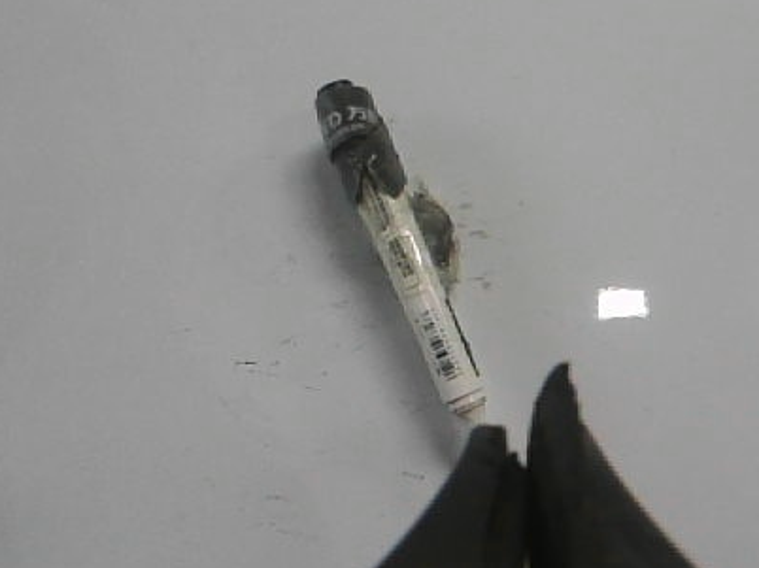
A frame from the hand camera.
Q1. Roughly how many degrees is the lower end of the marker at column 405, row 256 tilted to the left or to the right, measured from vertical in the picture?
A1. To the right by 22°

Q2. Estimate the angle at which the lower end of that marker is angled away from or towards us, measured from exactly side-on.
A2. Towards us by 4°

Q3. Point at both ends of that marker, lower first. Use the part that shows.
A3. column 474, row 424 and column 334, row 82

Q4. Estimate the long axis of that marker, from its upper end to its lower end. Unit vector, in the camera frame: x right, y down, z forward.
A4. [0.37, 0.93, -0.04]

